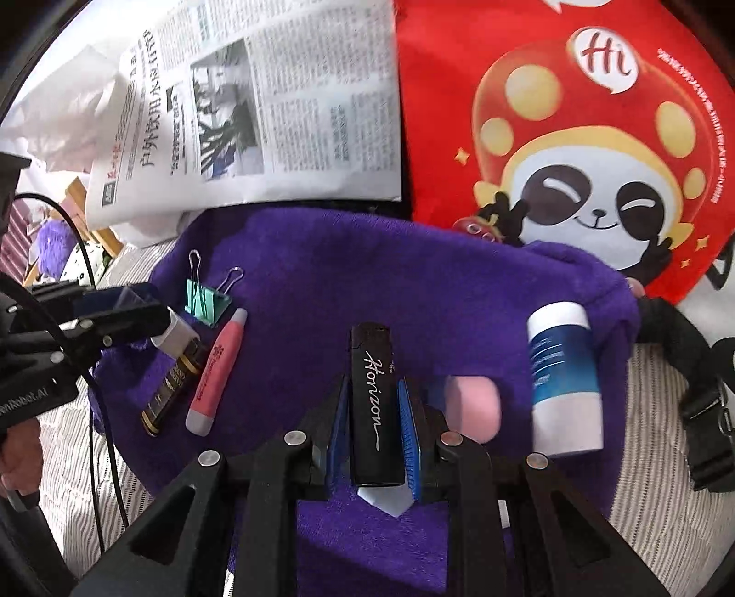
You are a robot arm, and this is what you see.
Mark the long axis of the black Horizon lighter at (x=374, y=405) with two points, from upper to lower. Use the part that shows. (x=368, y=322) and (x=380, y=487)
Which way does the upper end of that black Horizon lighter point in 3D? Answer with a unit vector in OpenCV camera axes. x=-0.05, y=-0.69, z=0.73
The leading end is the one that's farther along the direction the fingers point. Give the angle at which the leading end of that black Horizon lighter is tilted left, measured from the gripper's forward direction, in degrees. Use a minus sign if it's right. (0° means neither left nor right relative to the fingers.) 4
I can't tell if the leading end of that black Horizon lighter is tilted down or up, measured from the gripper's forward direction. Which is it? up
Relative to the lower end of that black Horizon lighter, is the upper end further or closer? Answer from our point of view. further
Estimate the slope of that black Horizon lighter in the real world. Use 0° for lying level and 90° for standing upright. 11°
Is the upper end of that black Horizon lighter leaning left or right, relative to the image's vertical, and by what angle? 4° left
